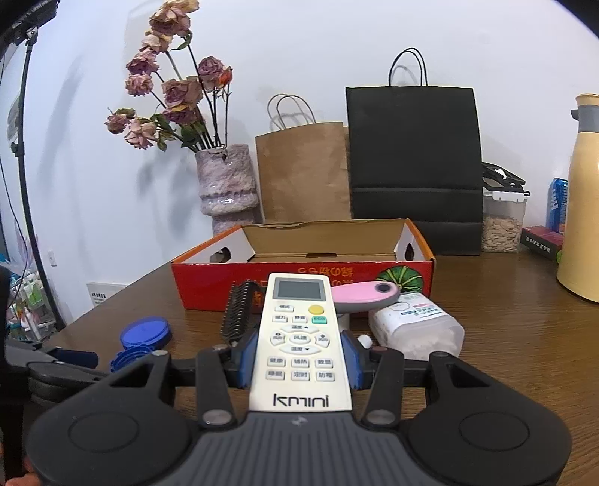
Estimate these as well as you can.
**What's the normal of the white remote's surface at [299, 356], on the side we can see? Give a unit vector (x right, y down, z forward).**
[0.02, -0.97, -0.25]

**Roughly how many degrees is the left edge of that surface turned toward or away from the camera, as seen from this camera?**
toward by 2°

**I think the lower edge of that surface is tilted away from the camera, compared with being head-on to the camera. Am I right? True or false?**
false

